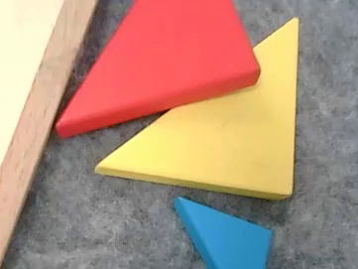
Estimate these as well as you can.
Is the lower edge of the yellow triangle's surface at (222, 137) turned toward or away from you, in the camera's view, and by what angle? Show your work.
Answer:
Normal (right, down, forward): [0.28, -0.36, -0.89]
Result: 22° toward me
